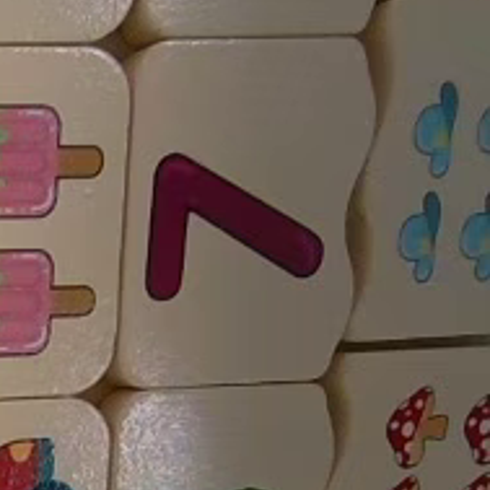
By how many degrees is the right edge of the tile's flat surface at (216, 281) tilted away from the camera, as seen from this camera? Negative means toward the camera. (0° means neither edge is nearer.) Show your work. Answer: Normal (right, down, forward): (0.60, 0.01, -0.80)
Result: 36
